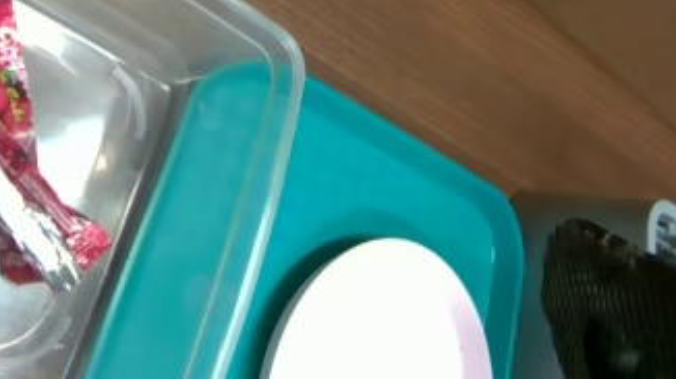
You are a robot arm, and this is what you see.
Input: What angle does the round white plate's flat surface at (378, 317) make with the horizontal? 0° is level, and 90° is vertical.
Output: 4 degrees.
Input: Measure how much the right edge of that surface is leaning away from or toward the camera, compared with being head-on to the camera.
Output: Away by 45 degrees.
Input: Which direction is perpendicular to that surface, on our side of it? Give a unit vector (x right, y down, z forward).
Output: (0.66, 0.02, -0.75)
